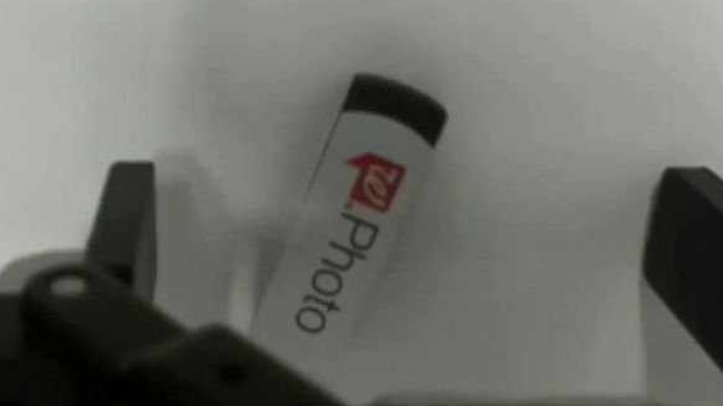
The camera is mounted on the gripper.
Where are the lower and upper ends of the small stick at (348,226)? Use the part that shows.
(283,364) and (412,88)

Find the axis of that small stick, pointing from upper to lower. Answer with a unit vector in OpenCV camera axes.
x=-0.41, y=0.88, z=0.26

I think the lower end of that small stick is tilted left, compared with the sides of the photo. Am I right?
yes

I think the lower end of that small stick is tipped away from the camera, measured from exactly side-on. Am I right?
yes

